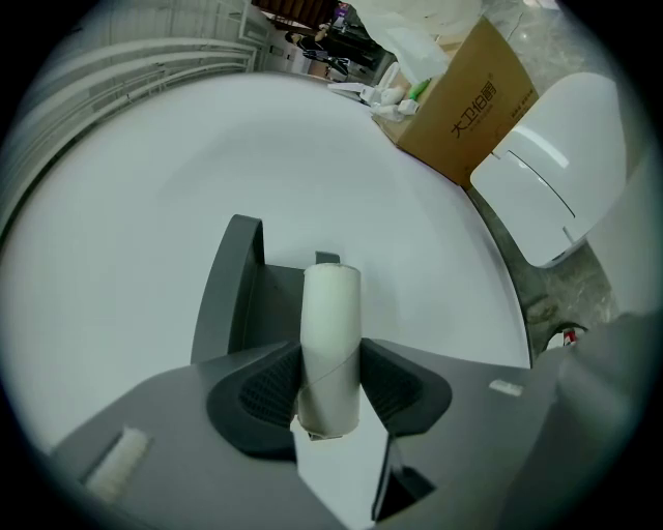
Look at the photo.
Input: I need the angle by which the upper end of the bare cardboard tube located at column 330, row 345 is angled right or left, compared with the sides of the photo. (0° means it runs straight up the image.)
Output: 0 degrees
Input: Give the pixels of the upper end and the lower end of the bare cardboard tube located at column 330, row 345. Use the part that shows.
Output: column 330, row 263 and column 329, row 438
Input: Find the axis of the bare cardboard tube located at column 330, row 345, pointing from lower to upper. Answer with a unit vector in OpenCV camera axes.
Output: x=0.00, y=-0.96, z=0.28
